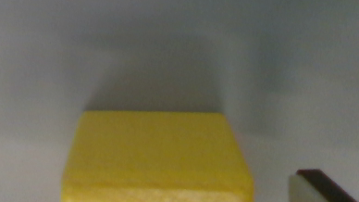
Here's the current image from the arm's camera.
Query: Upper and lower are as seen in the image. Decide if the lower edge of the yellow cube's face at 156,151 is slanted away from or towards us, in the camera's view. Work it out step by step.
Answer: Normal (right, down, forward): x=0.02, y=-0.94, z=-0.34
Result: towards
